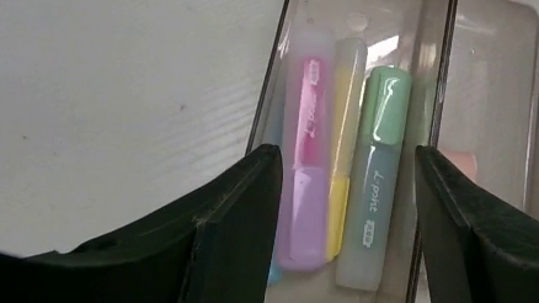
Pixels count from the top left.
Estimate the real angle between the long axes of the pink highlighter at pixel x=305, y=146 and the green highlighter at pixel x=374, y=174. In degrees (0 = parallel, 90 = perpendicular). 10 degrees
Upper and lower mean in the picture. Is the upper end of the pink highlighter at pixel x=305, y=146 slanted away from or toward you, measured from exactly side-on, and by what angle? Away by 13 degrees
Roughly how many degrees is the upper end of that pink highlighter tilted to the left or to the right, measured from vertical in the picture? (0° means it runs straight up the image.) Right by 2 degrees
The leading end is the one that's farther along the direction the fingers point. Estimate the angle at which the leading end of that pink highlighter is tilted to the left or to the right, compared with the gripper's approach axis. Right by 1 degree
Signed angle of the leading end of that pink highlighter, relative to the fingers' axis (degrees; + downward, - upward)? -21
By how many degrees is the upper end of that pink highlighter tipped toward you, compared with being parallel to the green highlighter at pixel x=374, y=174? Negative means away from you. -6
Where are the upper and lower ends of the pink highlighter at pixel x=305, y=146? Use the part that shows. x=310, y=28 and x=301, y=270
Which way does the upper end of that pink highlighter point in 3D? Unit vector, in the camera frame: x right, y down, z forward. x=0.05, y=-0.98, z=0.20
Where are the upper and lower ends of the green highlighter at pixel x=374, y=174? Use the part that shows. x=391, y=67 and x=357, y=288
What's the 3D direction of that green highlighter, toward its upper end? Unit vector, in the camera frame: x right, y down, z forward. x=0.19, y=-0.98, z=0.09
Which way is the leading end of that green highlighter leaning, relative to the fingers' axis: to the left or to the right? Right
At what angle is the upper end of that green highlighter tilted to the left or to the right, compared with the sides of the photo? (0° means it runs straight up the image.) Right by 9 degrees
